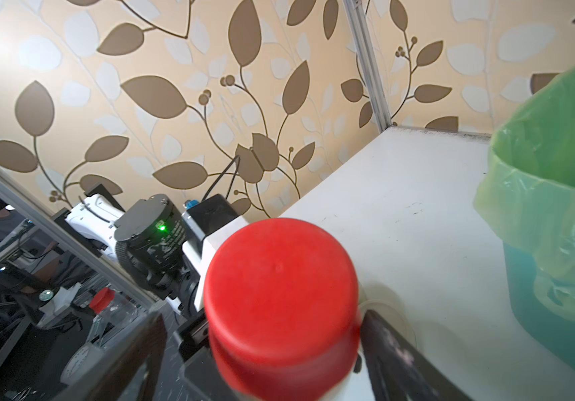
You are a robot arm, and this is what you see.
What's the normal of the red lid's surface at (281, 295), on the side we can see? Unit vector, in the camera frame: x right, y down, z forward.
x=0.00, y=-0.66, z=-0.75

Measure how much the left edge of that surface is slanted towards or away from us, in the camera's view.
1 deg away from us.

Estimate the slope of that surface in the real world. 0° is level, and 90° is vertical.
30 deg.

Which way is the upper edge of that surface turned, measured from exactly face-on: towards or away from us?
Away from us.

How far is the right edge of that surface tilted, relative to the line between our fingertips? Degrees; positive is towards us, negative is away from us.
5

